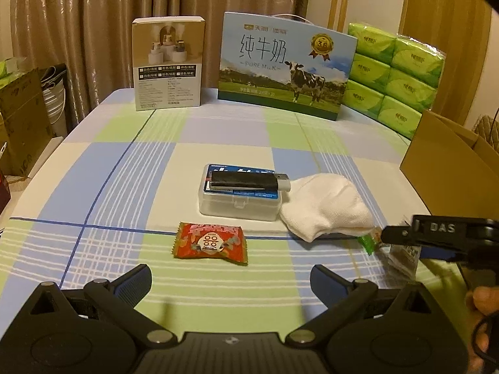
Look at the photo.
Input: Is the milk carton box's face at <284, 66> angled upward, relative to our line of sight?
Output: No
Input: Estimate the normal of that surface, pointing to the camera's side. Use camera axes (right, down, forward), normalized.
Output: (-0.11, 0.61, -0.79)
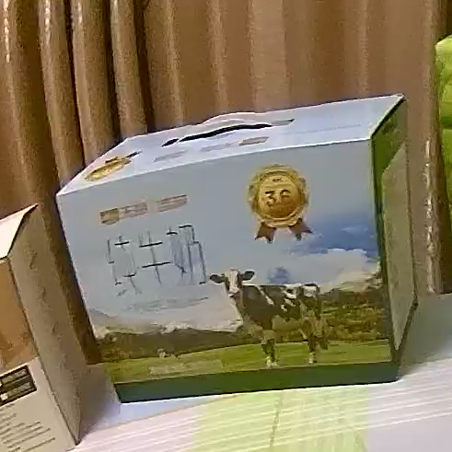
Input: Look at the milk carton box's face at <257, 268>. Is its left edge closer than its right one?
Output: No
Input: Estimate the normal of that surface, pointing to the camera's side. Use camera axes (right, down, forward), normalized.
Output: (-0.36, 0.37, -0.86)
